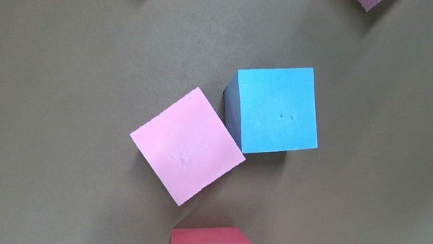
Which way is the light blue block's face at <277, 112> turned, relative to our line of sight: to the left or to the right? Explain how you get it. Normal (right, down, forward): (0.11, -0.11, -0.99)
Result: To the right.
